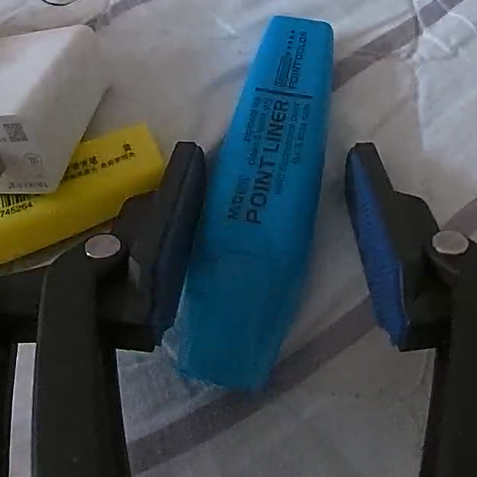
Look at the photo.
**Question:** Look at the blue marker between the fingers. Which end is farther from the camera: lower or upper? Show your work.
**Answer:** Ends: upper 305,17; lower 214,384
Axis, lower to upper (right, down, forward): x=0.24, y=-0.92, z=0.31
Result: Upper

